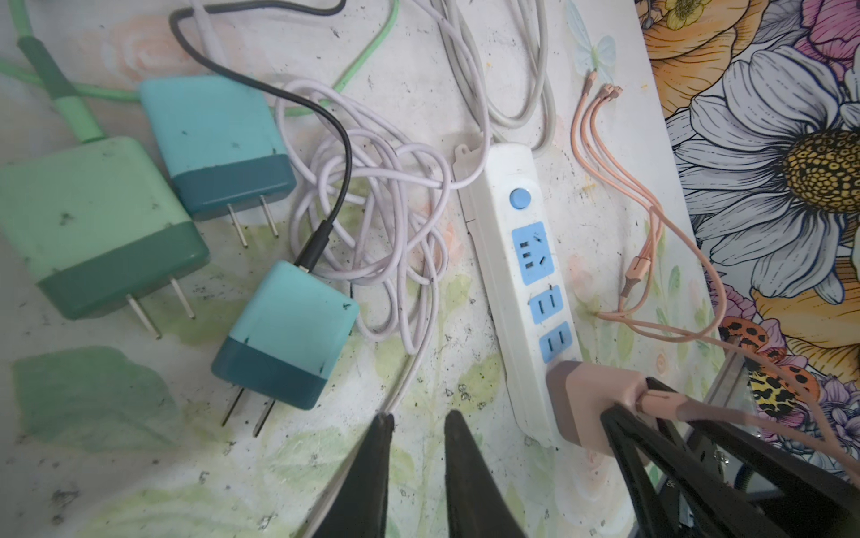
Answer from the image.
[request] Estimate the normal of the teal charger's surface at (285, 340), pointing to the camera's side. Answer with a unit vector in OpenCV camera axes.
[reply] (0.53, -0.08, -0.84)
